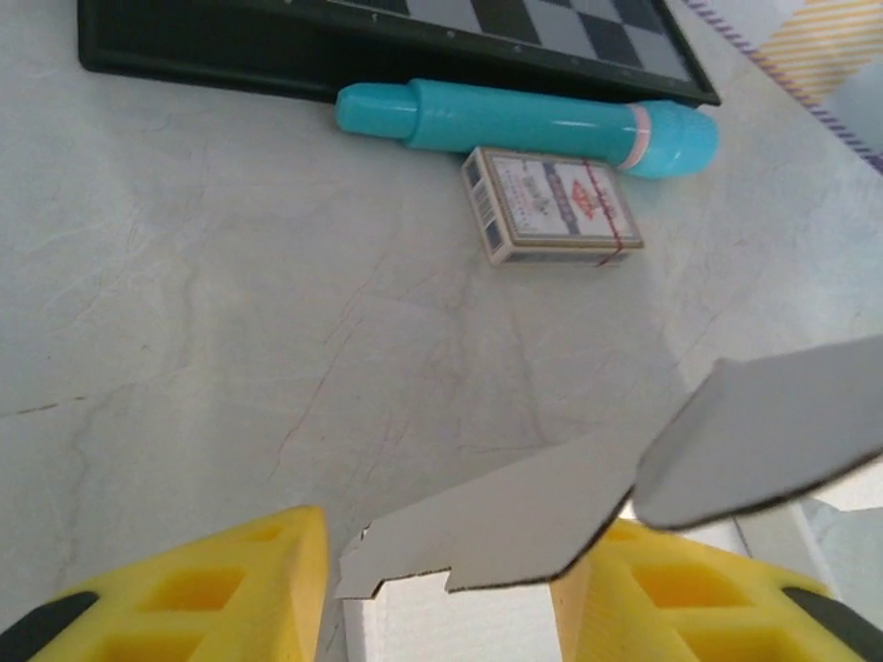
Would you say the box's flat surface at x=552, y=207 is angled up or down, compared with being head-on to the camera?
Up
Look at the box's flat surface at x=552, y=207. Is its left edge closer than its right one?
Yes
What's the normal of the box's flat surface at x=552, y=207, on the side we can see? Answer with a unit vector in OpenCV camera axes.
(0.39, -0.42, -0.82)
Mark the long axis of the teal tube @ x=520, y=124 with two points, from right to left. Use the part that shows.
x=716, y=146 and x=337, y=104
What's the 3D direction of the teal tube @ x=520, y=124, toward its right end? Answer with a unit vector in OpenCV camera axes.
(0.92, -0.05, 0.39)
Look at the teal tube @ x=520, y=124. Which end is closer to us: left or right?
The left end
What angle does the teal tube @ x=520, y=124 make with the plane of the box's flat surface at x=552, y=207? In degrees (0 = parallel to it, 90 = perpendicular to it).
3°
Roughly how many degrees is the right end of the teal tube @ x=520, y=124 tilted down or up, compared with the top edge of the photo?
Down by 6°
